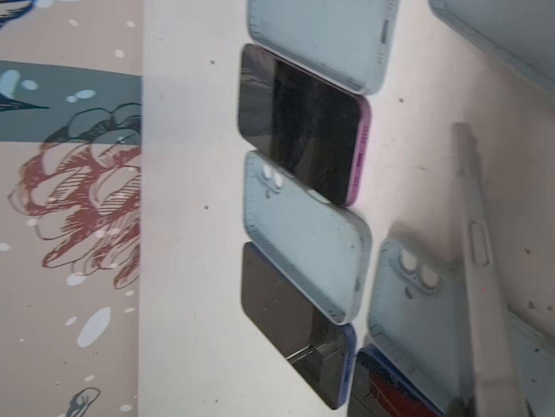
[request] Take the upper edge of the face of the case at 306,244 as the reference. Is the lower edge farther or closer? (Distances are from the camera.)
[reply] Farther
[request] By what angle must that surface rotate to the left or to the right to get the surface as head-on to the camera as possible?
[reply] Turn it 61 deg right
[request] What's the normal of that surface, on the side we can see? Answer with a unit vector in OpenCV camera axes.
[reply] [-0.89, 0.14, -0.44]
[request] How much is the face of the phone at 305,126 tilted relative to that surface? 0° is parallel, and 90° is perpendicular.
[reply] 1 deg
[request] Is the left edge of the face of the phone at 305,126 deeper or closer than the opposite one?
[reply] Deeper
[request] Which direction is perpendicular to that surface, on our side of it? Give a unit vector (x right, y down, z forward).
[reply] [-0.87, 0.15, -0.46]
